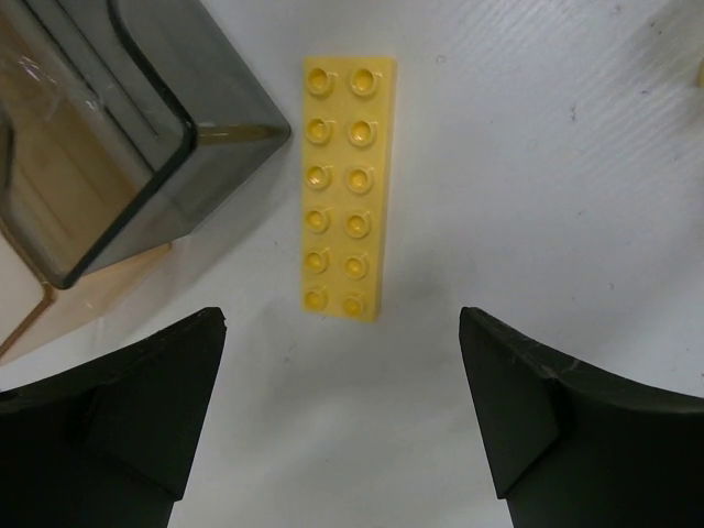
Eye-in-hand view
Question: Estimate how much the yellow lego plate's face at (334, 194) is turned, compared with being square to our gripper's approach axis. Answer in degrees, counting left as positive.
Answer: 23

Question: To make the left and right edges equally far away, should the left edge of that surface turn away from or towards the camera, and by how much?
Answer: turn it towards the camera by 22 deg

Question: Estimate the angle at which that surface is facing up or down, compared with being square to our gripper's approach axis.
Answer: up by 35 deg

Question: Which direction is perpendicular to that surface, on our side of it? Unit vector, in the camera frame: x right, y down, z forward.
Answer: (-0.34, 0.26, -0.91)

